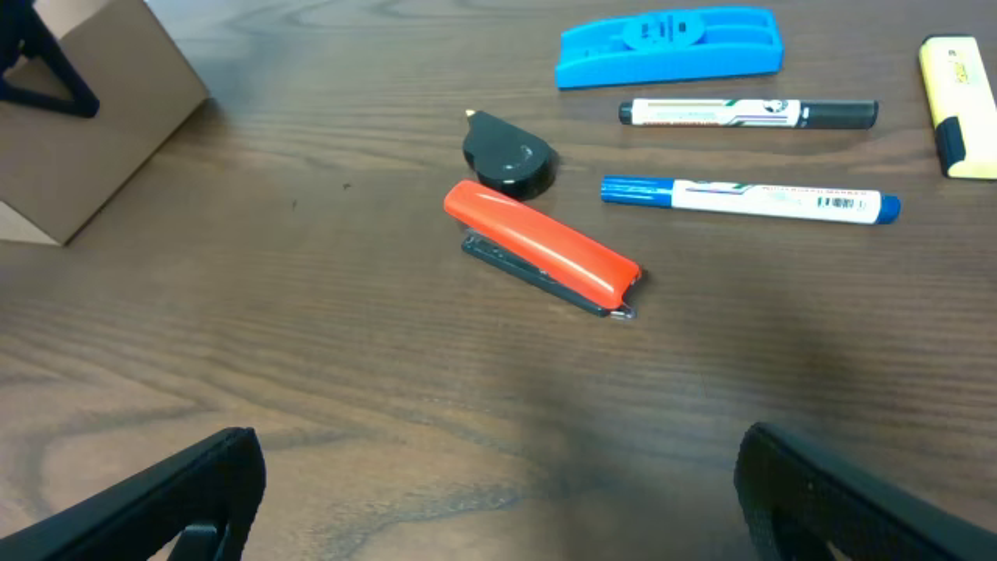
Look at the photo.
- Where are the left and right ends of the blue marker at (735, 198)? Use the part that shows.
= (601, 188) and (900, 210)
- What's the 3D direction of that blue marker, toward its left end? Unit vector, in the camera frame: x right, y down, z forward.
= x=-0.93, y=-0.14, z=0.35
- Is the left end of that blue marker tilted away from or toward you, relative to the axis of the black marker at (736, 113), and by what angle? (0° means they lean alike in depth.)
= 2 degrees away.
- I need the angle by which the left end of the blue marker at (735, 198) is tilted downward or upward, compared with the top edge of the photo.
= 4 degrees up.
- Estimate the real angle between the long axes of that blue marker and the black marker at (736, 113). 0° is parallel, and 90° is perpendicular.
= 2 degrees.
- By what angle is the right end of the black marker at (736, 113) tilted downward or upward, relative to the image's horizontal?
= 1 degree down.
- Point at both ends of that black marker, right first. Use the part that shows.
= (877, 115) and (618, 112)
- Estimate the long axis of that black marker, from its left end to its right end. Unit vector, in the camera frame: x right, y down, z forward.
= x=0.94, y=0.12, z=-0.32
